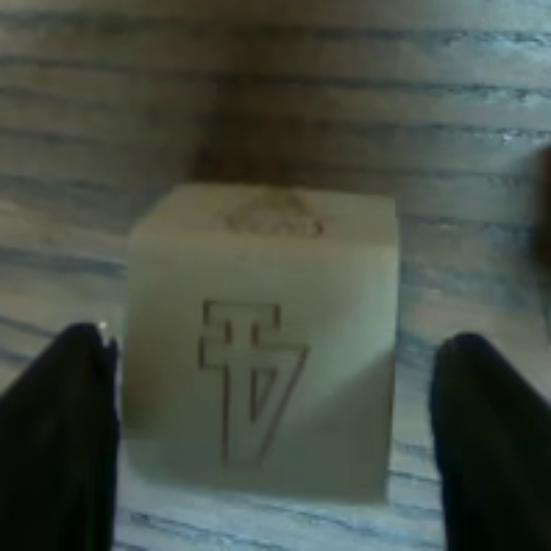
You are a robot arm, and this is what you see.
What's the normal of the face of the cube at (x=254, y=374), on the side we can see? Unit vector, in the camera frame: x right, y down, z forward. [-0.06, 0.17, -0.98]
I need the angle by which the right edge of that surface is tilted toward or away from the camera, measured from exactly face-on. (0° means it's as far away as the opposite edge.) 5 degrees toward.
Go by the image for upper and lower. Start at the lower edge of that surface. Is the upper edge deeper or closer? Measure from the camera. Closer.
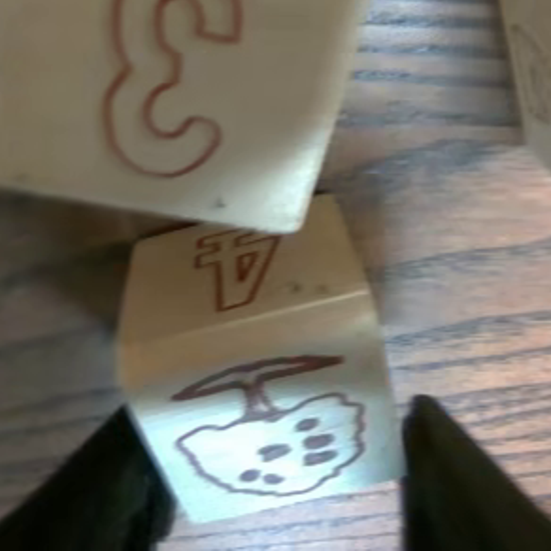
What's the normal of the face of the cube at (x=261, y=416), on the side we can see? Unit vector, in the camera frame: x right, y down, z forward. [0.10, 0.47, -0.87]
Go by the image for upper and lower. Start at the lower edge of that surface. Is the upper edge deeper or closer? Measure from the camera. Closer.
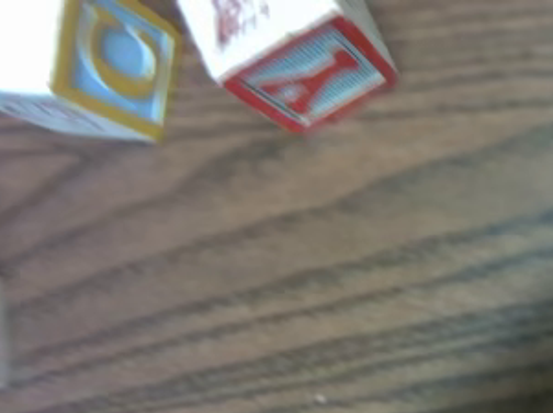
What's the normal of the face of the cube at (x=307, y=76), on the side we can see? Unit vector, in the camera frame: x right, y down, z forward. [0.29, 0.85, -0.43]
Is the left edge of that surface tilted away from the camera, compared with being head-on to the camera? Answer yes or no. No.
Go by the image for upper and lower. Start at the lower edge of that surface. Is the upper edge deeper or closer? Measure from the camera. Closer.
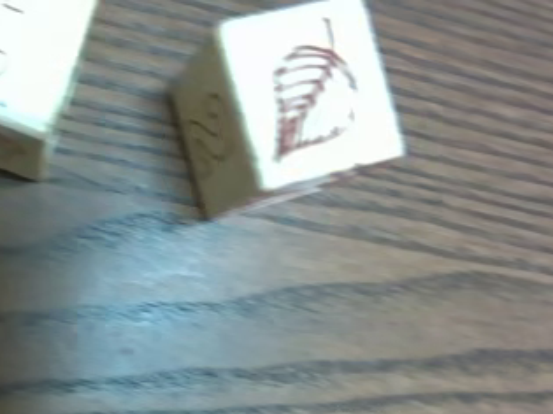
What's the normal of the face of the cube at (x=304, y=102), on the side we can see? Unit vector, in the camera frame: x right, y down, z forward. [0.41, -0.19, -0.89]
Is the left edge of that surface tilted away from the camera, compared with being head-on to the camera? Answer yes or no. No.
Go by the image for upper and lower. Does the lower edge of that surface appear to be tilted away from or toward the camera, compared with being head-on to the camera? Toward.
